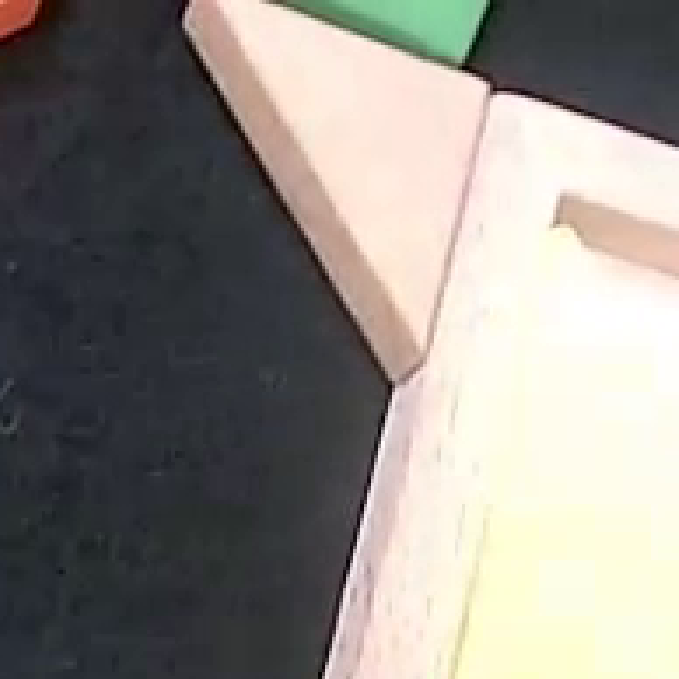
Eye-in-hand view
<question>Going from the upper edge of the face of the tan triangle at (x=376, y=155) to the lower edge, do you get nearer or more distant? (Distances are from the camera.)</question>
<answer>Nearer.</answer>
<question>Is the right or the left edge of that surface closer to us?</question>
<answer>Left.</answer>
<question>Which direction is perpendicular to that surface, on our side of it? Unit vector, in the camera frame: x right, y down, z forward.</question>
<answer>(0.36, -0.39, -0.85)</answer>
